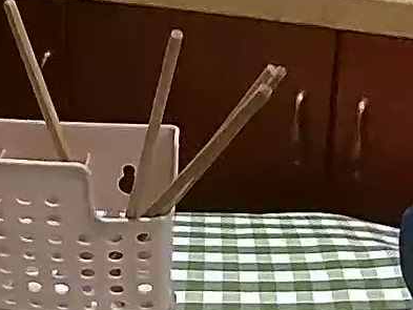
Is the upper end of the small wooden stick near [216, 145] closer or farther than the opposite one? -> closer
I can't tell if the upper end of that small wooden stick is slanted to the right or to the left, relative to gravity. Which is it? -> right
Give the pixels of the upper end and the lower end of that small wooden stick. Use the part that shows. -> [281, 66] and [149, 222]
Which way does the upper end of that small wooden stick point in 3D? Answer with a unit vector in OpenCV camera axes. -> x=0.50, y=-0.59, z=-0.64
